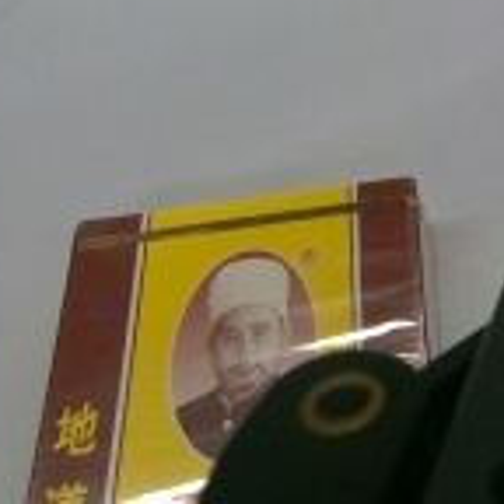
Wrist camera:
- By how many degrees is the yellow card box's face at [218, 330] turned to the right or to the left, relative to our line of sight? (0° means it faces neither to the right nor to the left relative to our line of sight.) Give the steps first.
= Normal (right, down, forward): x=-0.29, y=-0.35, z=-0.89
Result: 19 degrees to the left
